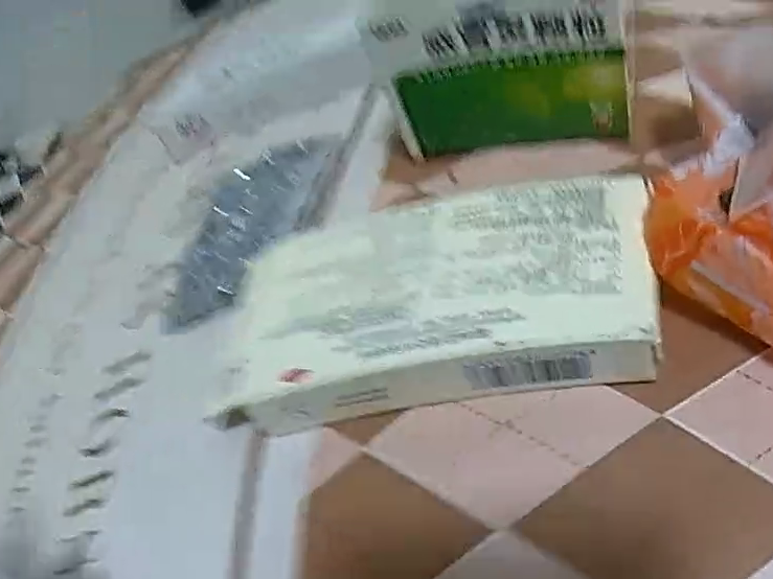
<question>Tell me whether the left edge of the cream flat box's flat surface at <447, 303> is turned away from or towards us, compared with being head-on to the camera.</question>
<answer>away from us</answer>
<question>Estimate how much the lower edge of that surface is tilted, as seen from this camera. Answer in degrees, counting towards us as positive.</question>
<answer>42</answer>
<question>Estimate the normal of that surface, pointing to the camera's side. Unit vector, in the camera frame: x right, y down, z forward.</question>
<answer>(-0.35, -0.66, -0.67)</answer>
